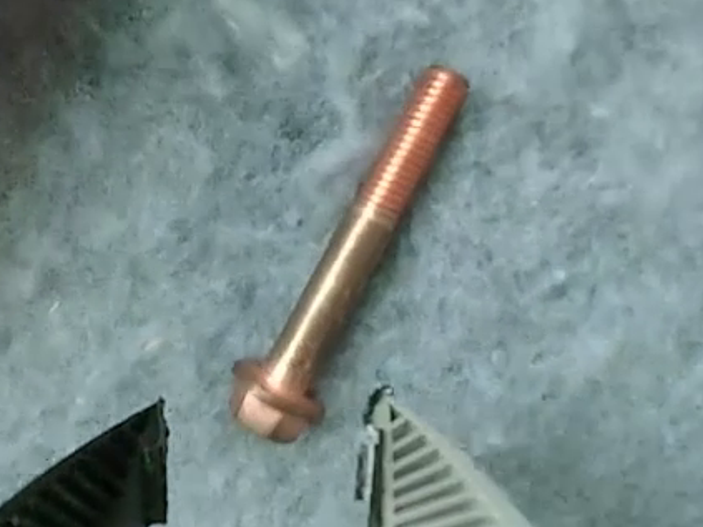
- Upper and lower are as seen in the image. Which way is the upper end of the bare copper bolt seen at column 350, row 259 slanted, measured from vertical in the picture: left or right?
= right
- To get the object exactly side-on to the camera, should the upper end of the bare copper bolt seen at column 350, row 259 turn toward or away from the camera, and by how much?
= turn it away from the camera by 5°
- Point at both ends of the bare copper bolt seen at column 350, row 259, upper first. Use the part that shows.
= column 453, row 70 and column 256, row 433
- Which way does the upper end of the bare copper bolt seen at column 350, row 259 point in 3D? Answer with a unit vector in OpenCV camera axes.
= x=0.47, y=-0.88, z=-0.08
